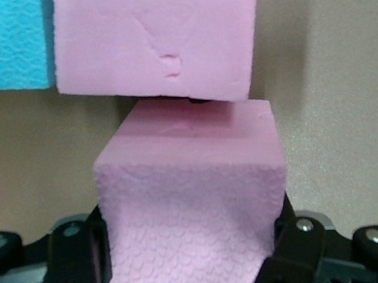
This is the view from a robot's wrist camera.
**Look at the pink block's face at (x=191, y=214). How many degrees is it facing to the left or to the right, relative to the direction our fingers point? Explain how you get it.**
Normal (right, down, forward): (-0.07, 0.44, -0.89)
Fingers: (0.08, -0.34, 0.94)
Result: 0°

